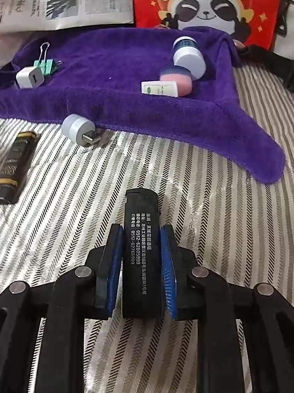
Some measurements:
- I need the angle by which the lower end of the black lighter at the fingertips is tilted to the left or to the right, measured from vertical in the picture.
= To the right by 1°
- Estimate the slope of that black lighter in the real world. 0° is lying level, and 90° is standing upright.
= 1°
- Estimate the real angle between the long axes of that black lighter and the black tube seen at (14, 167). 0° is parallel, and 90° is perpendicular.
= 3°
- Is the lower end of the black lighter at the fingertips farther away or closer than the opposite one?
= Closer
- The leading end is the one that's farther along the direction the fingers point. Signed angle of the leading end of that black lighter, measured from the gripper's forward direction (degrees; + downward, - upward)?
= -37
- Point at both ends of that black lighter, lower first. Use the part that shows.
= (142, 319) and (140, 187)
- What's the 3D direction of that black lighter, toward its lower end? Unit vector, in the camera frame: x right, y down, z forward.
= [0.03, 0.84, -0.54]
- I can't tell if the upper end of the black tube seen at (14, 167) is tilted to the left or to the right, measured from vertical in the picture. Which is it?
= To the right
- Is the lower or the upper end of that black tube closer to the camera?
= The lower end
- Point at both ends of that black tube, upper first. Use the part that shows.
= (30, 129) and (2, 207)
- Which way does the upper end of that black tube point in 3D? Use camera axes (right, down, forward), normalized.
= [-0.06, -0.86, 0.51]
